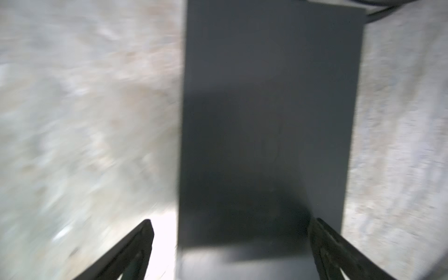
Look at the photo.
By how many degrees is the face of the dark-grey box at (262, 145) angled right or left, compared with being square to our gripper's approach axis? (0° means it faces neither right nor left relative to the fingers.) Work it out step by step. Normal (right, down, forward): x=-0.01, y=0.07, z=-1.00
Fingers: x=0.03, y=-0.46, z=0.89
Result: right by 1°
